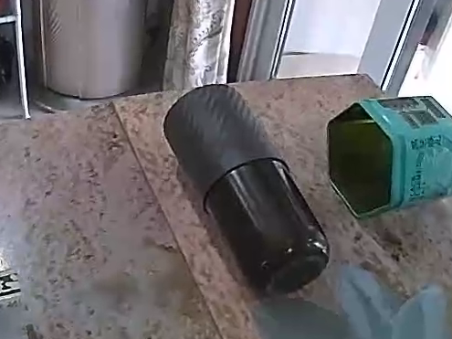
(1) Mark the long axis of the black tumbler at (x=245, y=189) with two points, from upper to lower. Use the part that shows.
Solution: (x=190, y=90) and (x=298, y=289)
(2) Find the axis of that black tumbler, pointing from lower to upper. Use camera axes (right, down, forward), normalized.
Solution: [-0.40, -0.75, 0.52]
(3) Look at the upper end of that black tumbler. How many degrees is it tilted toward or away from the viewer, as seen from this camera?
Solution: 30° away from the viewer
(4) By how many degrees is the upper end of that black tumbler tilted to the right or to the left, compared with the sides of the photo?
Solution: 29° to the left
